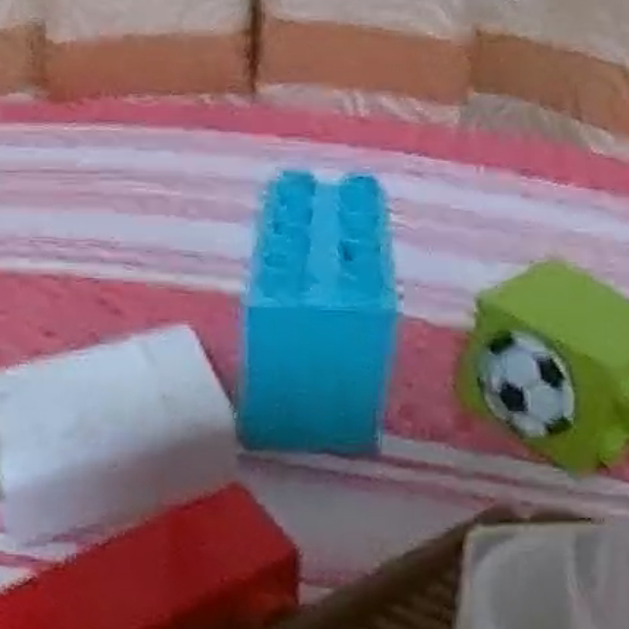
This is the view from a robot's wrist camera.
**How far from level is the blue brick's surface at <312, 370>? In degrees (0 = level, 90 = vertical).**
87 degrees

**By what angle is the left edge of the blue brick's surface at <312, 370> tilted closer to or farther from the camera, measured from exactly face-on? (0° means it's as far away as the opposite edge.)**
0 degrees

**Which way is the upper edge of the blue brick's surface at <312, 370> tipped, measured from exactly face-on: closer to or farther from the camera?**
closer to the camera

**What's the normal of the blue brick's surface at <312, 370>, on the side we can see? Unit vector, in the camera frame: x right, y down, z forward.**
x=0.00, y=0.49, z=-0.87

